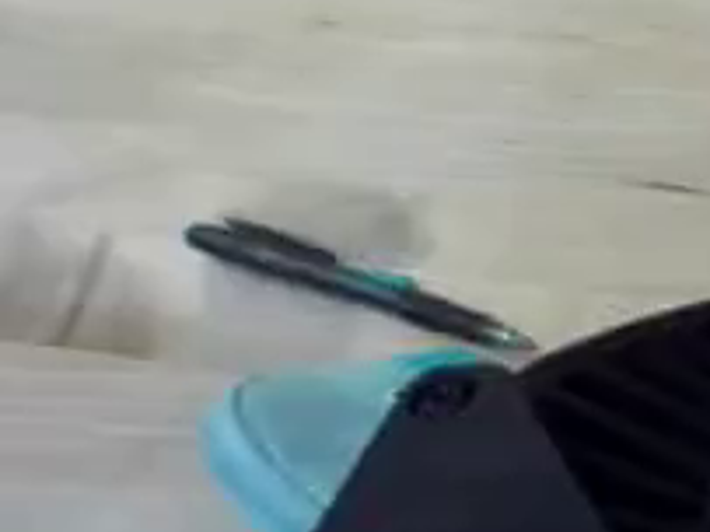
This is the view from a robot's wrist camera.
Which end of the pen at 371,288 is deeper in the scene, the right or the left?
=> the left end
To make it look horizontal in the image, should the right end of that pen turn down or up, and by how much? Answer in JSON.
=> {"turn": "up", "degrees": 20}
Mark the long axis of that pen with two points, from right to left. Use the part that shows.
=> 533,347 and 190,222
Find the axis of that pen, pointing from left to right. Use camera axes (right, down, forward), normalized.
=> (0.73, 0.32, -0.61)
